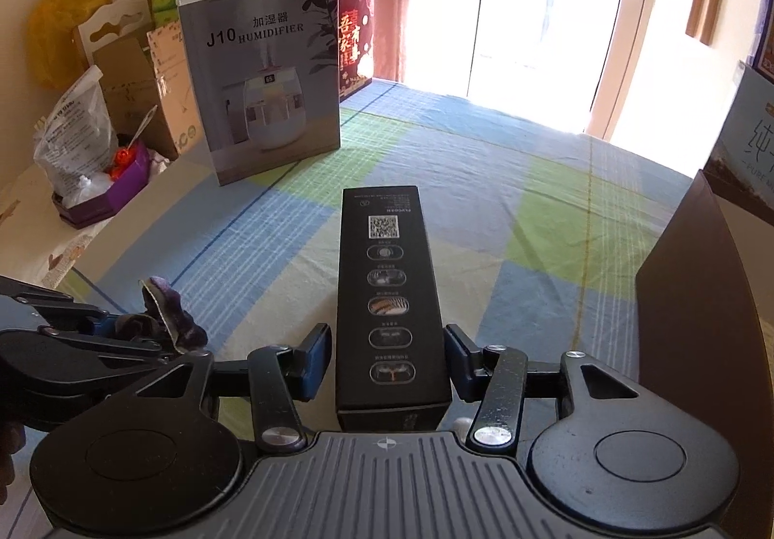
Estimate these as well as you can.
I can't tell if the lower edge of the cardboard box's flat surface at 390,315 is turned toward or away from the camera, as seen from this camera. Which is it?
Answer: toward the camera
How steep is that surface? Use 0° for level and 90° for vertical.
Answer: 3 degrees
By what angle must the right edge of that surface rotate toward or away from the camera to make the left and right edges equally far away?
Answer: 0 degrees
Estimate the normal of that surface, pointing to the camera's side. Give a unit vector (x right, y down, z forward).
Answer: (-0.01, -0.64, -0.77)
